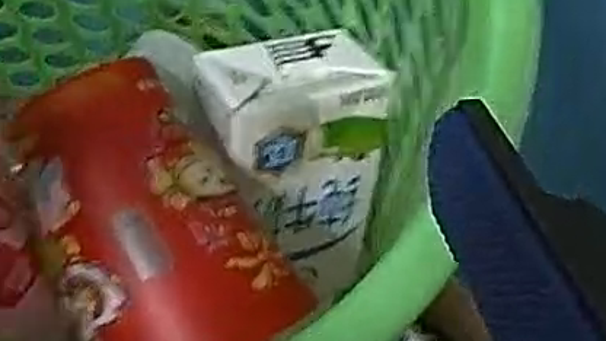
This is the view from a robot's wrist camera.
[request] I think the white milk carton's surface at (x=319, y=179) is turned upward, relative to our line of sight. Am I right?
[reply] no
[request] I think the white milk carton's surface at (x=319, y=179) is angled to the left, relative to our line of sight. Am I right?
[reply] no
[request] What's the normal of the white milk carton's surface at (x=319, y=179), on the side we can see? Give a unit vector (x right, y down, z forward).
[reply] [0.49, 0.51, -0.71]
